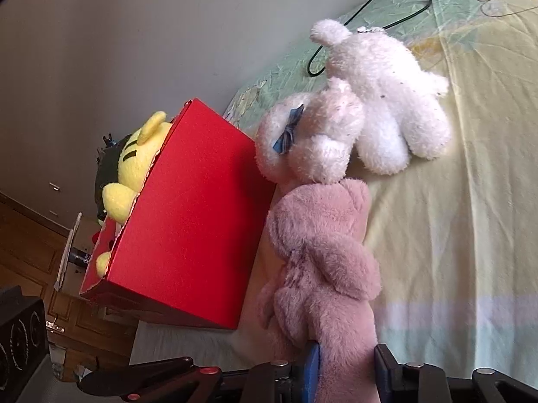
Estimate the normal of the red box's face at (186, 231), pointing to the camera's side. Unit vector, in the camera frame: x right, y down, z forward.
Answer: [0.63, -0.24, -0.74]
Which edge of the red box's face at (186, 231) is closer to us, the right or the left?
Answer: the left edge
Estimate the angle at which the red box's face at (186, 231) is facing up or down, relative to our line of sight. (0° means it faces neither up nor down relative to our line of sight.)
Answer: 12° up
